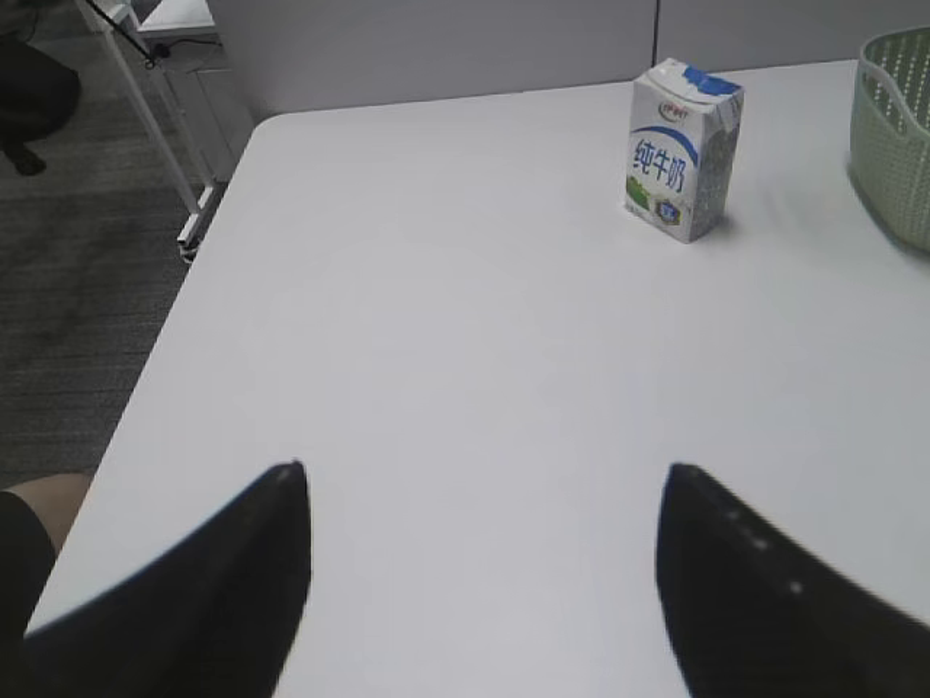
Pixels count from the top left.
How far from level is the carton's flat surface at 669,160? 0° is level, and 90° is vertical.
90 degrees

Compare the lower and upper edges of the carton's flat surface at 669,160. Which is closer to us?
upper

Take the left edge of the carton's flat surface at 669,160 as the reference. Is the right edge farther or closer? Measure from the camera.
closer

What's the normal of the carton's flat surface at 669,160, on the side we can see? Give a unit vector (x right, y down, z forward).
x=-0.78, y=0.53, z=-0.33

